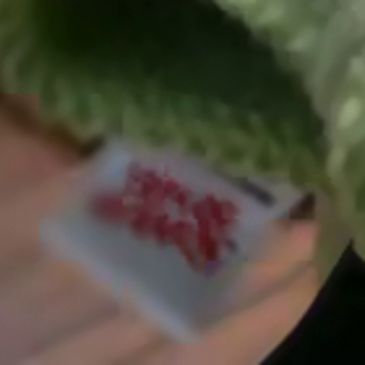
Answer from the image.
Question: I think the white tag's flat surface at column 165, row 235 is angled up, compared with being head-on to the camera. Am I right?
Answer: no

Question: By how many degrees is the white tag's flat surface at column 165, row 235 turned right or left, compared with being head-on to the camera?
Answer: right by 28°

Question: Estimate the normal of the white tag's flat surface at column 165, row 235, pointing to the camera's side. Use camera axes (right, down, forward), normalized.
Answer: [0.47, 0.14, -0.87]

